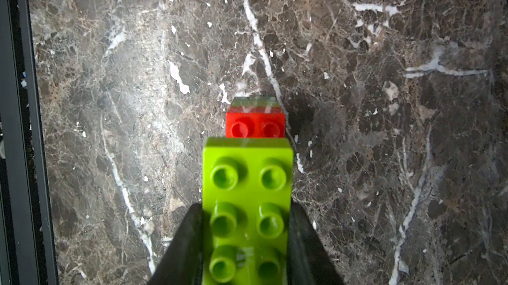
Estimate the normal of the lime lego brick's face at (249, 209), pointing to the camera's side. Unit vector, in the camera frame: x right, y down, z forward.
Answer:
[0.05, 0.28, -0.96]
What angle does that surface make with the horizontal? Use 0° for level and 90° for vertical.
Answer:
4 deg
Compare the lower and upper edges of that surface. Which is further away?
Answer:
lower
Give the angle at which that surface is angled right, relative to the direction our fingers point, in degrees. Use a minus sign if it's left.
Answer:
1
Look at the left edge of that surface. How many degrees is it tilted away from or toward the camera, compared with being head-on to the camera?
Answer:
toward by 2 deg
